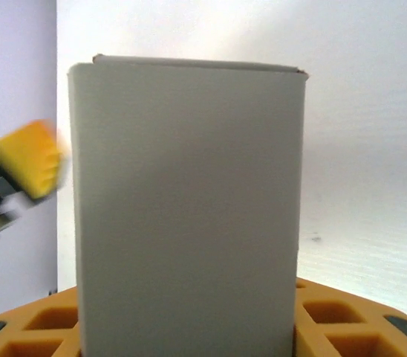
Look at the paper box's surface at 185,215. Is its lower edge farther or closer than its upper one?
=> Farther
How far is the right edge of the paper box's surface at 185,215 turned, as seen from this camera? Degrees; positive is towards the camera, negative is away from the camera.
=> -6
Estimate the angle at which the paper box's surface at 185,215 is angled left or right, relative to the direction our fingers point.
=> Right by 8°
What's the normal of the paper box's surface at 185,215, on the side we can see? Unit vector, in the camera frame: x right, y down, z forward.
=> [0.16, 0.09, -0.98]
